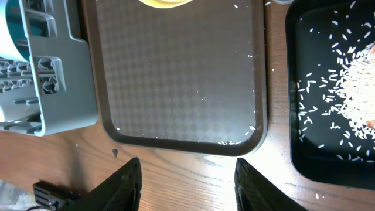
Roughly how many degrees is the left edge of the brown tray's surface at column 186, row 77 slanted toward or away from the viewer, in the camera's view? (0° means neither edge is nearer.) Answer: Away from the viewer by 28°
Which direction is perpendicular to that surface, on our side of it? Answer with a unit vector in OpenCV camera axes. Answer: (-0.46, 0.17, -0.87)
